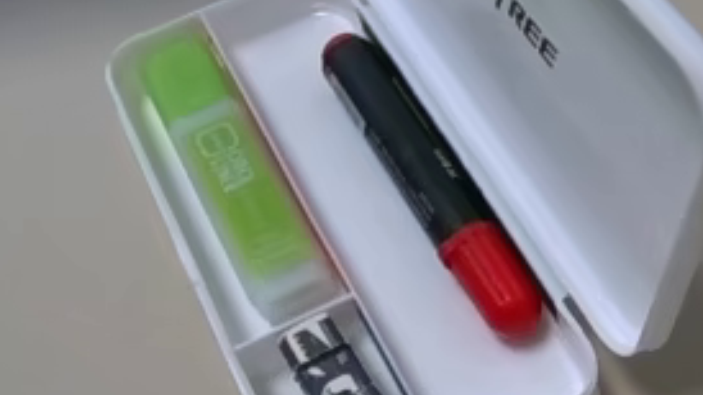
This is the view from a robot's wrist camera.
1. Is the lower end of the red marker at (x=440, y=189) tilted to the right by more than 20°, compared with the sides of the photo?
Yes
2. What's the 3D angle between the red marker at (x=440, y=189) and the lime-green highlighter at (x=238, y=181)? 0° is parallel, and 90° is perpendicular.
0°
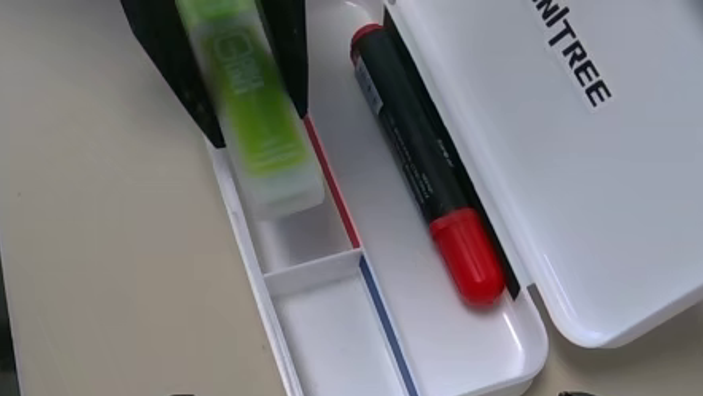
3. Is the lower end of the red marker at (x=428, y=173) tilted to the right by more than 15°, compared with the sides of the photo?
Yes
